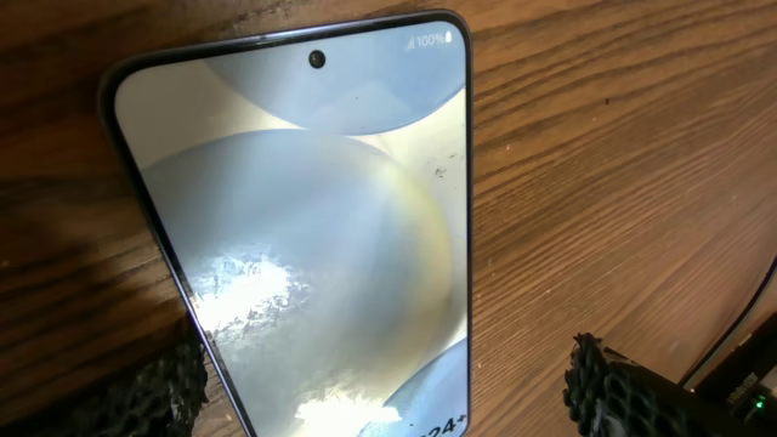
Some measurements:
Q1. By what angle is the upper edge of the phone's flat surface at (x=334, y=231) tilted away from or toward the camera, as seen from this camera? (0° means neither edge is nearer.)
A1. toward by 25 degrees

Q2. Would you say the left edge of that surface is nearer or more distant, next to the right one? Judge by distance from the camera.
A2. nearer

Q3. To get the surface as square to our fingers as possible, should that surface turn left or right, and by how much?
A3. turn it left by 29 degrees

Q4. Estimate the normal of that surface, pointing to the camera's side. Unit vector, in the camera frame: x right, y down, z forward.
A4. [0.47, 0.37, -0.80]

